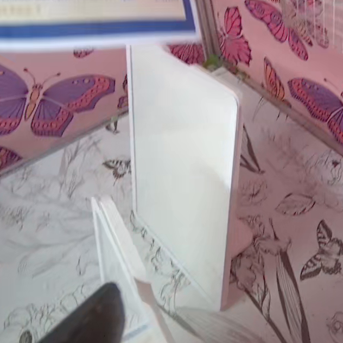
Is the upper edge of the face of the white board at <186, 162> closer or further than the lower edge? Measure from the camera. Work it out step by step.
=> Normal (right, down, forward): x=-0.85, y=0.34, z=-0.41
Result: closer
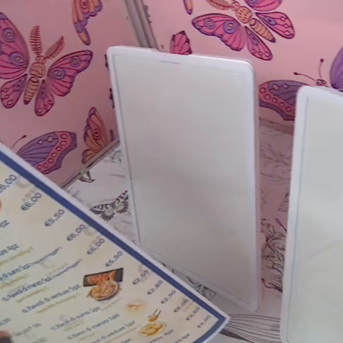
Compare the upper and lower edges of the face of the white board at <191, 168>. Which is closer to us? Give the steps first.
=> Normal (right, down, forward): x=-0.69, y=0.40, z=-0.61
Result: upper
